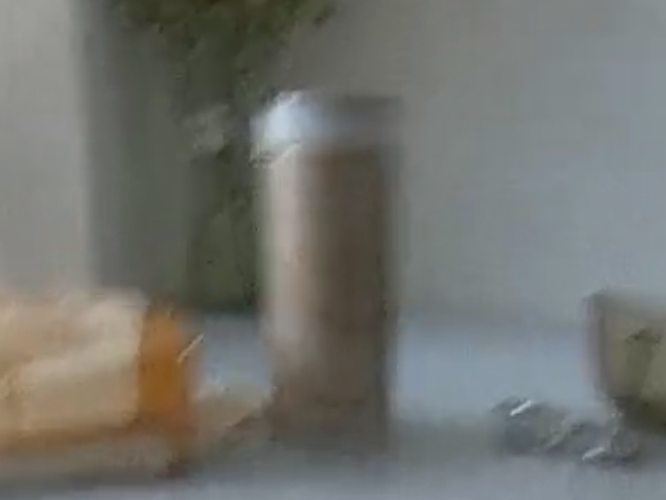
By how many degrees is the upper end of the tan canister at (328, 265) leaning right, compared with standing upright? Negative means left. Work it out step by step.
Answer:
Ends: upper (327, 90); lower (325, 442)
Axis, lower to upper (right, down, forward): (0.02, -1.00, -0.07)
Up: (0.02, -1.00, -0.10)
Result: 0
